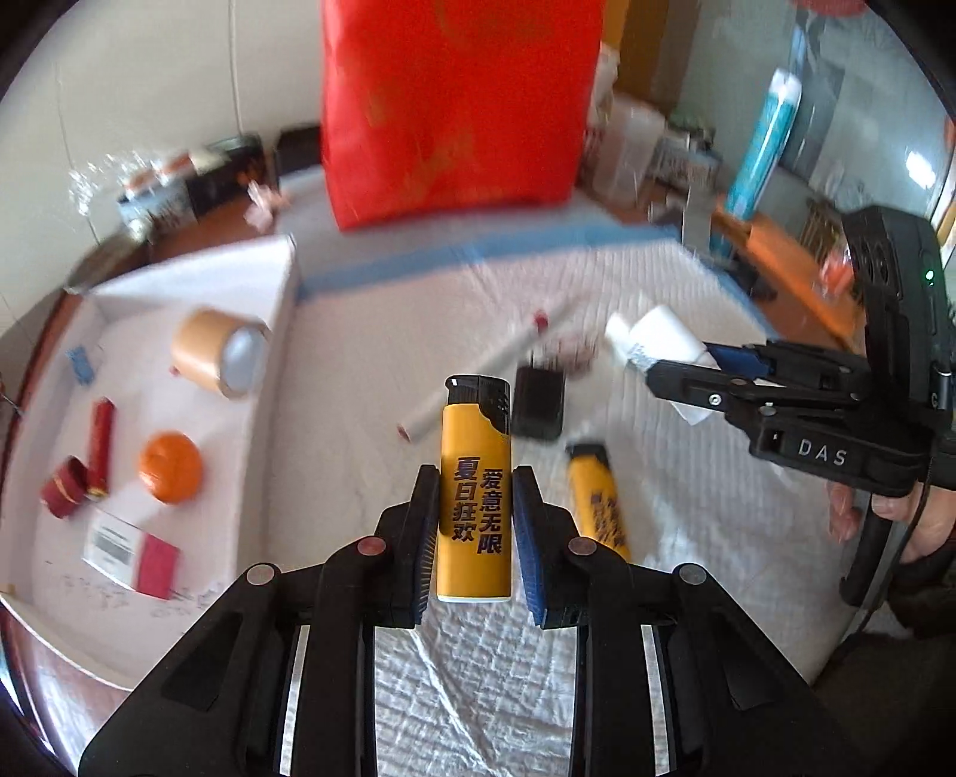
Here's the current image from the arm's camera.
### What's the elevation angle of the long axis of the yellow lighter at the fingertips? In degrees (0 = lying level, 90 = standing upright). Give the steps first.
Ends: lower [474, 602]; upper [475, 375]
Axis, upper to lower (right, down, forward): [0.00, 0.90, -0.45]
Up: [0.10, -0.60, -0.79]
Result: 11 deg.

